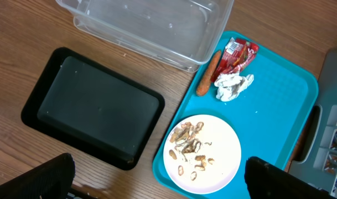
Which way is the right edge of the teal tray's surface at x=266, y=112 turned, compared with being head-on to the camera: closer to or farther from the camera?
Farther
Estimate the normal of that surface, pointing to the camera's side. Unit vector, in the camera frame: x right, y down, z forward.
x=0.12, y=-0.03, z=-0.99
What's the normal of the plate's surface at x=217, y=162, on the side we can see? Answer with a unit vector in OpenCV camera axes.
x=0.09, y=0.01, z=-1.00
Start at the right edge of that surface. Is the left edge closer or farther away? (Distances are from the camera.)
Closer
